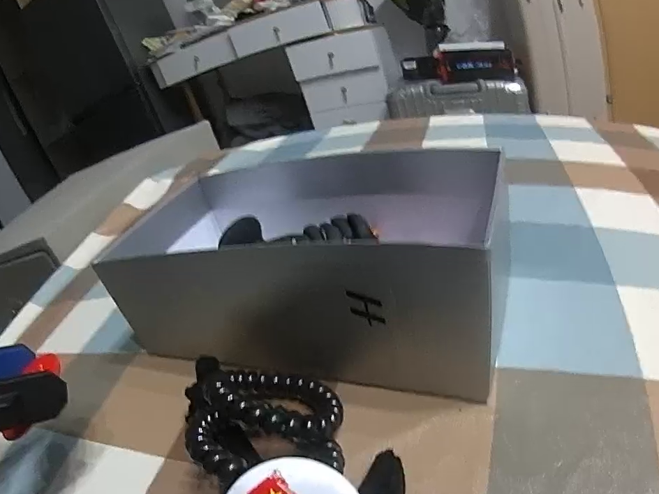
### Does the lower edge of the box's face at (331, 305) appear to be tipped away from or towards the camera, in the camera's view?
Away.

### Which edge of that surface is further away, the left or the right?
Left.

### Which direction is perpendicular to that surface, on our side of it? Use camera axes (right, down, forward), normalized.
[-0.38, 0.50, -0.78]

